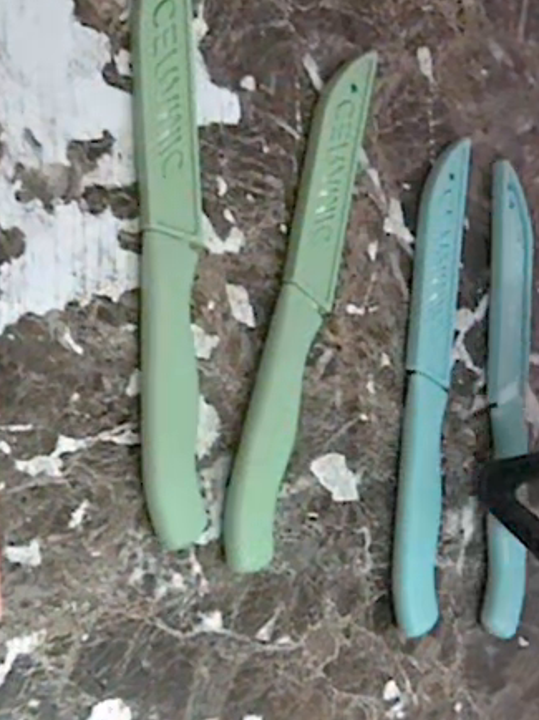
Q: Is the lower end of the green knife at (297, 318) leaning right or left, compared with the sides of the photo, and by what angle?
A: 13 deg left
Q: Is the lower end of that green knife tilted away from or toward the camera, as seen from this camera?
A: Toward
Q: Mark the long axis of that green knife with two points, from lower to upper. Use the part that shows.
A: (237, 570) and (361, 50)
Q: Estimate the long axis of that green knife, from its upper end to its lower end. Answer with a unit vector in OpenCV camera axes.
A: [-0.24, 0.94, -0.23]
